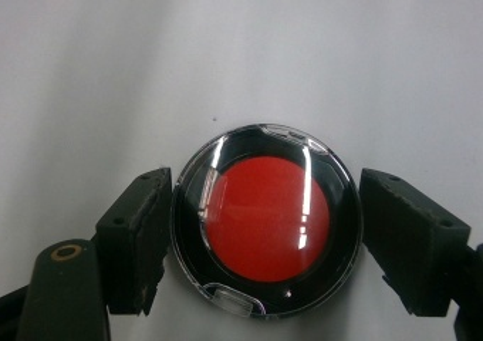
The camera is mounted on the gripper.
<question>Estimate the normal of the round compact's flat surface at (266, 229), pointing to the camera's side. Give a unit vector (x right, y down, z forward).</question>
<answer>x=0.01, y=-0.24, z=-0.97</answer>
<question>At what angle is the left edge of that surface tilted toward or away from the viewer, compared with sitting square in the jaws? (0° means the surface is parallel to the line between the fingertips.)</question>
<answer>0 deg</answer>
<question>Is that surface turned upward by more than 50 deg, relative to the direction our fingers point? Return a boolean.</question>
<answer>false</answer>
